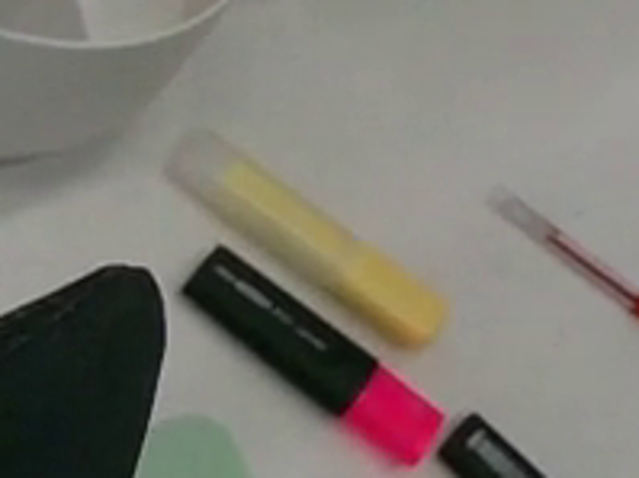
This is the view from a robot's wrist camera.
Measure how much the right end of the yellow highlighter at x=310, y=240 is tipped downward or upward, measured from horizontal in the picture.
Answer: 35 degrees downward
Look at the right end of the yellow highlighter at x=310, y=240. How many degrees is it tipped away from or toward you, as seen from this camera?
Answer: 3 degrees away from me
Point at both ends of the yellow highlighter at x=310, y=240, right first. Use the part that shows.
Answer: x=439, y=332 and x=178, y=146
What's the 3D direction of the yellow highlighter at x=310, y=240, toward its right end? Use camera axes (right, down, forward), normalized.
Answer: (0.81, 0.59, 0.05)
